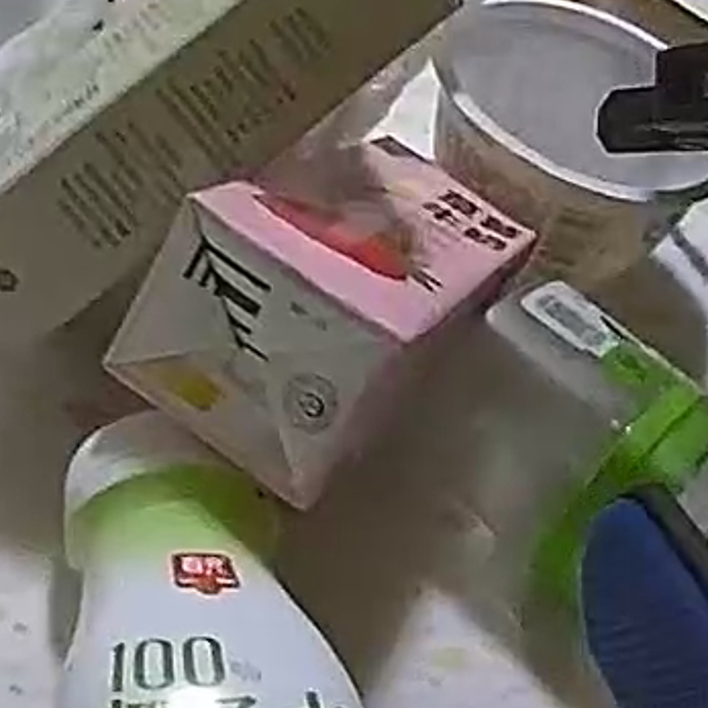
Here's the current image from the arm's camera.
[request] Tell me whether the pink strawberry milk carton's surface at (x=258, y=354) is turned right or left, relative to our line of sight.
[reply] left
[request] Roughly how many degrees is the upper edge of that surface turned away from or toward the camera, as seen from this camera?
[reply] toward by 15°
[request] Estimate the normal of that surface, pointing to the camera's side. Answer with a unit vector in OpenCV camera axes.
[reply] [-0.34, 0.24, -0.91]
